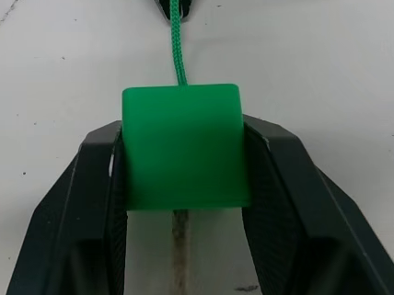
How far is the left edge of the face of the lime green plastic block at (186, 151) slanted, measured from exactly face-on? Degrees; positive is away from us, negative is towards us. -4
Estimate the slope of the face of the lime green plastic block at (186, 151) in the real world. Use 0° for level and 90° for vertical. 2 degrees.
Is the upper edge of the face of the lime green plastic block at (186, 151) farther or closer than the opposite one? Farther.
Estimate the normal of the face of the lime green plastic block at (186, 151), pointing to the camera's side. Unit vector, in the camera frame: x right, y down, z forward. x=0.10, y=-0.16, z=-0.98
